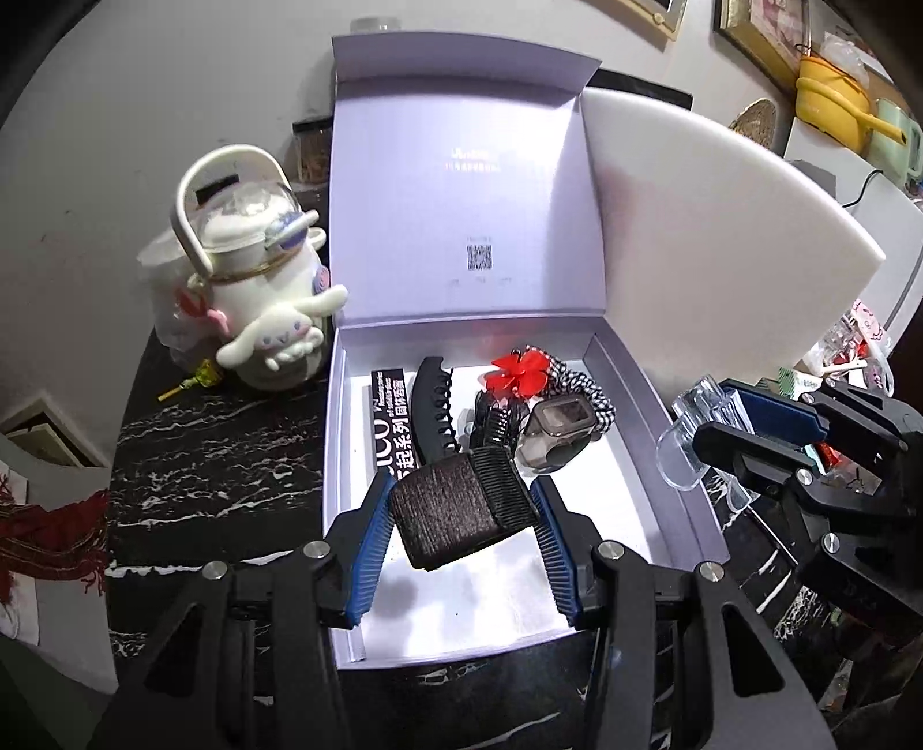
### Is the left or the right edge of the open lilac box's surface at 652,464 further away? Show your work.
Normal (right, down, forward): x=-0.97, y=0.04, z=-0.22
Result: left

